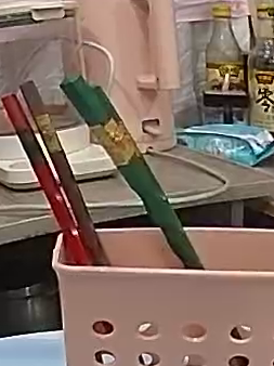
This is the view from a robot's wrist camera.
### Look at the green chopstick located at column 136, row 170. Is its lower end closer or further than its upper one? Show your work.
Ends: lower column 195, row 270; upper column 72, row 74
Axis, upper to lower (right, down, forward): [0.45, 0.76, 0.46]
Result: Further

